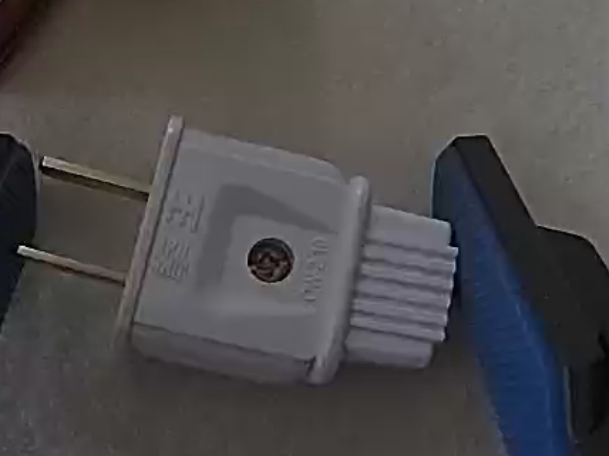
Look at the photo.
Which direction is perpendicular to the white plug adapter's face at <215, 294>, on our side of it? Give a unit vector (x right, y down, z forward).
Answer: (0.15, -0.14, -0.98)
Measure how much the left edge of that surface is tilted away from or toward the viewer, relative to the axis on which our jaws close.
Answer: 4 degrees toward
